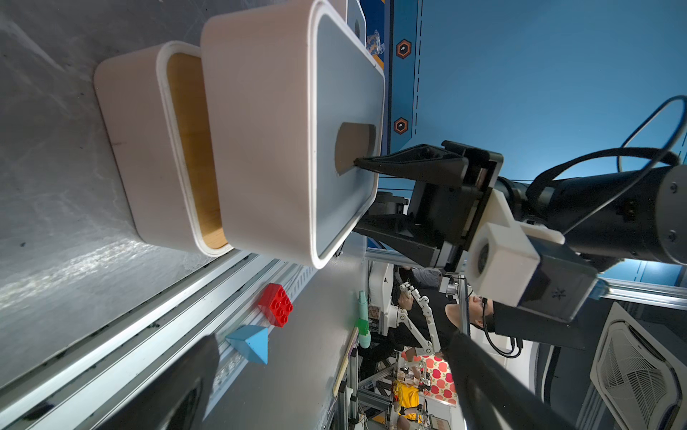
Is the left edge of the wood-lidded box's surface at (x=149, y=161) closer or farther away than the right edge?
Farther away.
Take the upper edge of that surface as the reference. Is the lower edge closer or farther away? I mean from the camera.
Farther away.
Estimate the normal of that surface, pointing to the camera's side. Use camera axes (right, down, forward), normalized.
x=-0.34, y=0.31, z=-0.89
